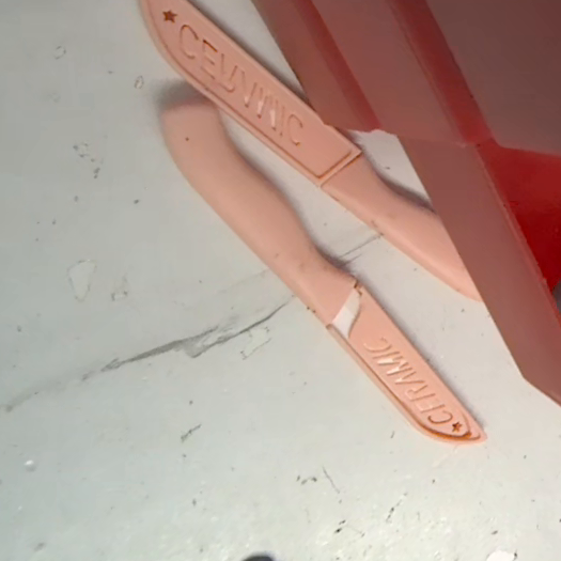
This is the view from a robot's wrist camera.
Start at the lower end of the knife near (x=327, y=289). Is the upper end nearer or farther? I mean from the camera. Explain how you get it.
Ends: upper (x=162, y=110); lower (x=474, y=449)
Axis, lower to upper (right, down, forward): [-0.65, -0.72, -0.23]
Result: nearer
